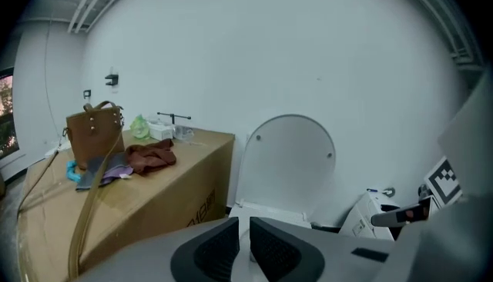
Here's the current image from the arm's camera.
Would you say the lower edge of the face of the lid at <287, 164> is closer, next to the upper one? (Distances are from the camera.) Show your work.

Normal (right, down, forward): (-0.15, 0.10, -0.98)
Result: nope

